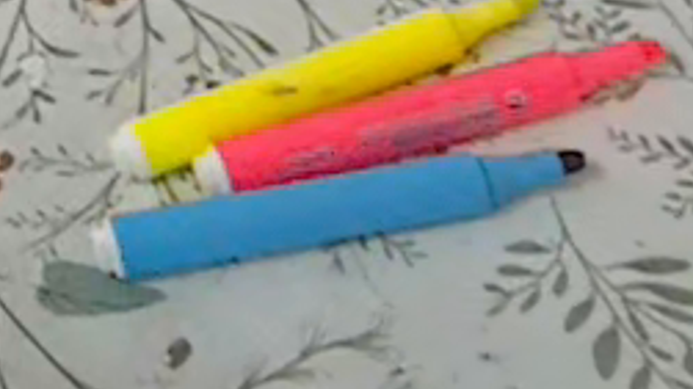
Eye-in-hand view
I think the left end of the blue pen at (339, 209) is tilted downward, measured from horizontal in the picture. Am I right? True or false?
True
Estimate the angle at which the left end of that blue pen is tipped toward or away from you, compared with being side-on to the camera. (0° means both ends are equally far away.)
10 deg toward
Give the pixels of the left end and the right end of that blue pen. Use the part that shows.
(113, 250) and (586, 164)
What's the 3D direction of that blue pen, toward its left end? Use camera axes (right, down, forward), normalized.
[-0.95, 0.24, -0.18]
